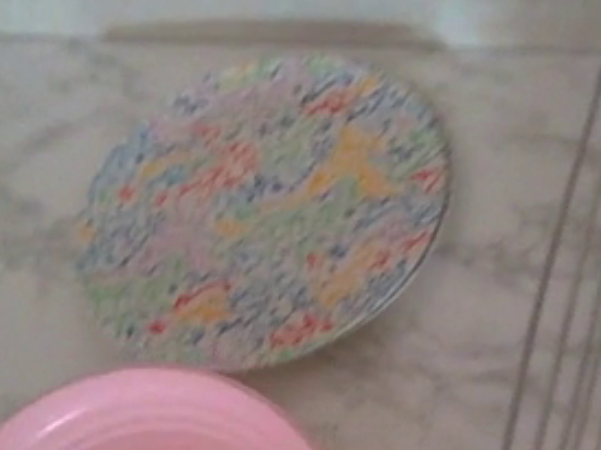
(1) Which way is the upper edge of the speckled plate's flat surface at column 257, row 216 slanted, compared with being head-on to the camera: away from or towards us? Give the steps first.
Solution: Normal (right, down, forward): x=-0.28, y=-0.59, z=-0.75
Result: away from us
